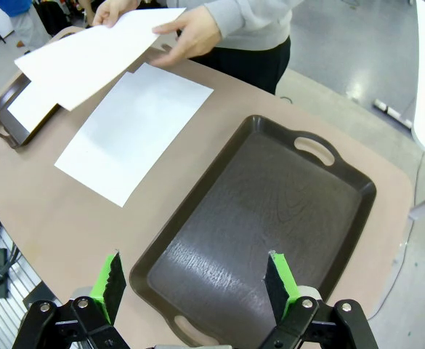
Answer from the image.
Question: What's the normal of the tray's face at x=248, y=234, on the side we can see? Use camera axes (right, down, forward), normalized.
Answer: [-0.06, -0.41, -0.91]

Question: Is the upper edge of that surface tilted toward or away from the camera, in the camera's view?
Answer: Away.

